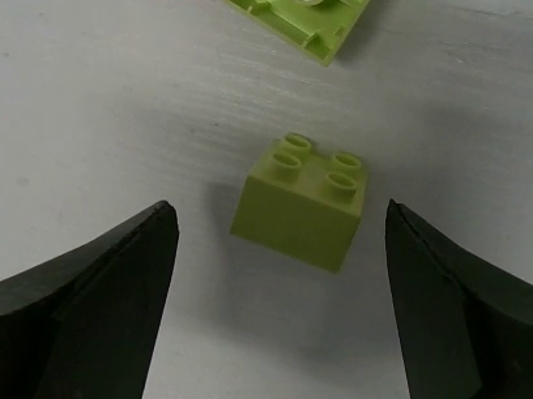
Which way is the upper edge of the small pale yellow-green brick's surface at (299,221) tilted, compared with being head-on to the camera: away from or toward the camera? Toward the camera.
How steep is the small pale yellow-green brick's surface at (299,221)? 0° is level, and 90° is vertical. 1°.
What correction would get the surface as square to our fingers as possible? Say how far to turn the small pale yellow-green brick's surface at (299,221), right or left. Turn it 12° right.
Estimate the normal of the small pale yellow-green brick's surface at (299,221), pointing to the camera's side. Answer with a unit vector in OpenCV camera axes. (-0.25, 0.39, -0.89)
